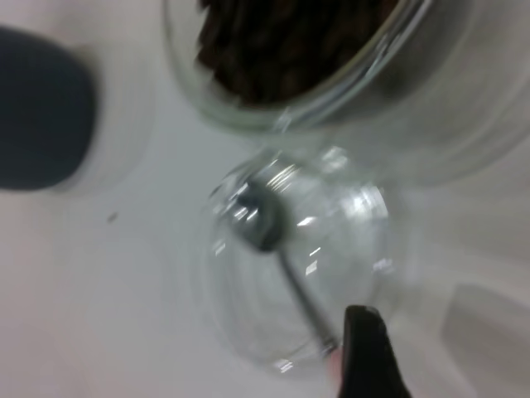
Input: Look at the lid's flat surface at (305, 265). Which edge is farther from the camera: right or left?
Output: the left edge
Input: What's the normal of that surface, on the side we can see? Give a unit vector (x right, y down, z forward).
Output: [-0.62, -0.07, -0.78]
